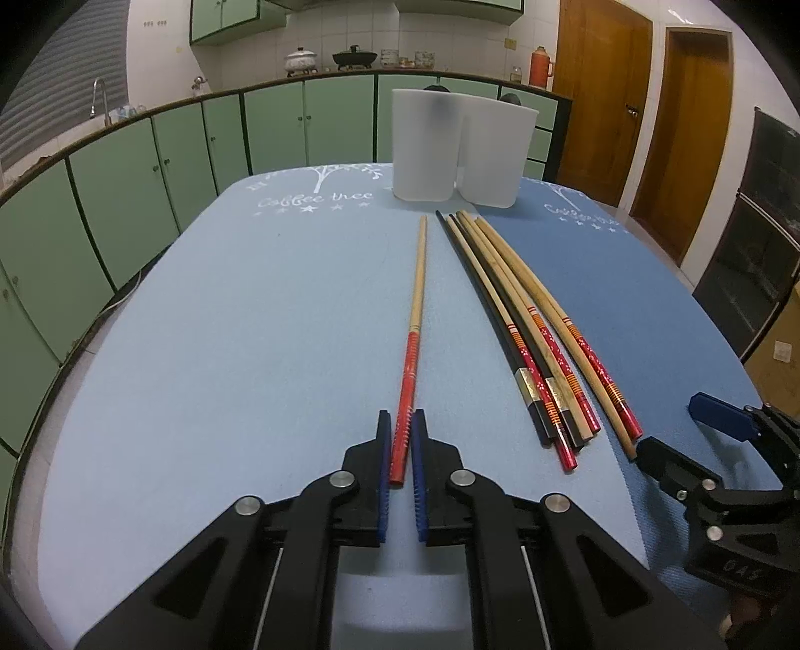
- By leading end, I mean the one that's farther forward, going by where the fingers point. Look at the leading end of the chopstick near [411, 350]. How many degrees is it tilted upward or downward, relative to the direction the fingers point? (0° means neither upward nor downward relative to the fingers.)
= Up by 31°
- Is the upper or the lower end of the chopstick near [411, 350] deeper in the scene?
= Upper
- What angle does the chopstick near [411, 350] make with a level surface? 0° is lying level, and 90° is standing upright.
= 1°
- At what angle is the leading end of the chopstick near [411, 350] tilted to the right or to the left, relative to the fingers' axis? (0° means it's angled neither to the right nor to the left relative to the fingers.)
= Right by 7°
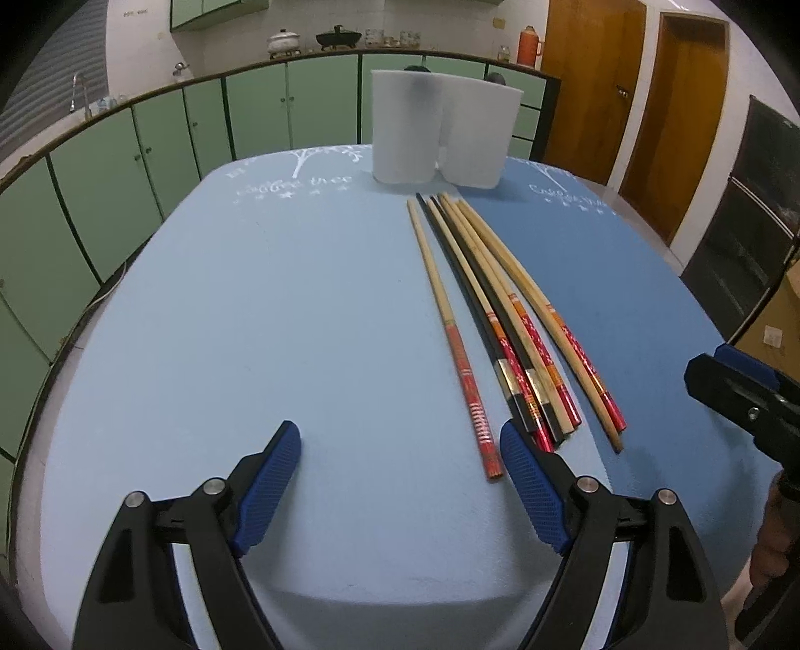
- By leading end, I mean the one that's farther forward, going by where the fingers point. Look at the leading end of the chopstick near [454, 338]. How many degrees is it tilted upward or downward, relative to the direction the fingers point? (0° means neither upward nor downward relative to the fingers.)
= Up by 36°
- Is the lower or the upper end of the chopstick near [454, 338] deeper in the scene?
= Upper
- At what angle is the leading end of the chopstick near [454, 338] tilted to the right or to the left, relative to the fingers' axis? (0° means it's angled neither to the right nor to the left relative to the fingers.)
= Left by 9°
